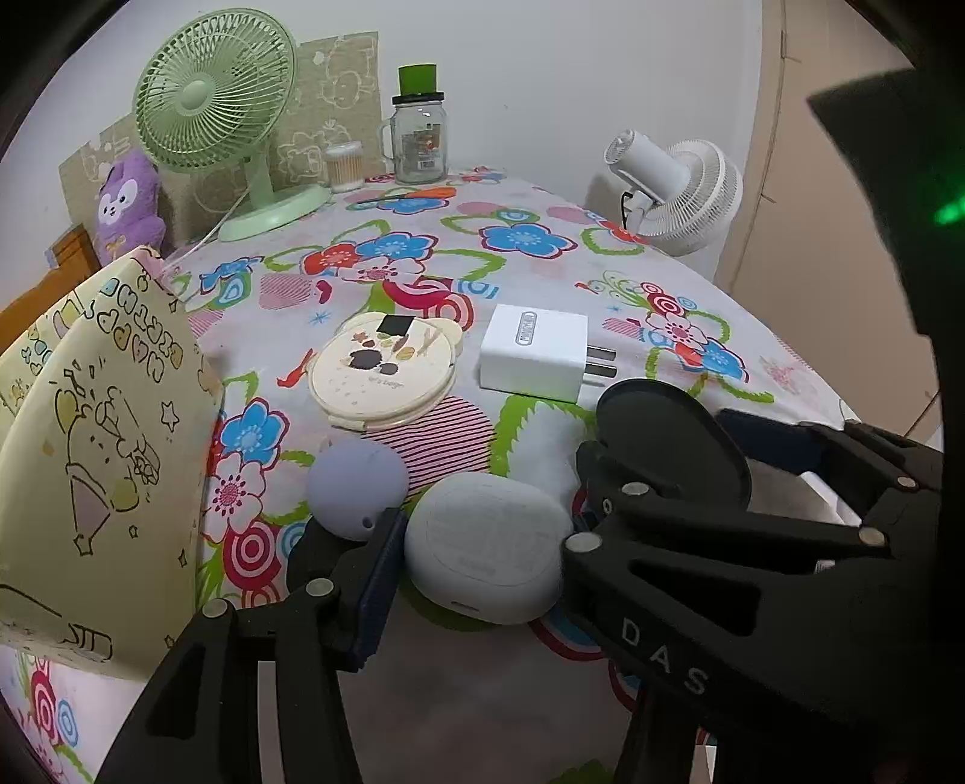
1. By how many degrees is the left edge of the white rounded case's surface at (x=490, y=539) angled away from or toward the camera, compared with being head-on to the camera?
0 degrees
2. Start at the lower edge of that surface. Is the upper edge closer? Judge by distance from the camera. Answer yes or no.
no
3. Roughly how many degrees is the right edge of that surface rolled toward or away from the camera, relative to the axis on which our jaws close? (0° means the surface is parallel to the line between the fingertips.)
1 degree toward
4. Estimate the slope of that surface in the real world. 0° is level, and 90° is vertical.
1 degree
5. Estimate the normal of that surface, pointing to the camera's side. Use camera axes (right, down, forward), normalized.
(-0.01, -0.69, -0.73)
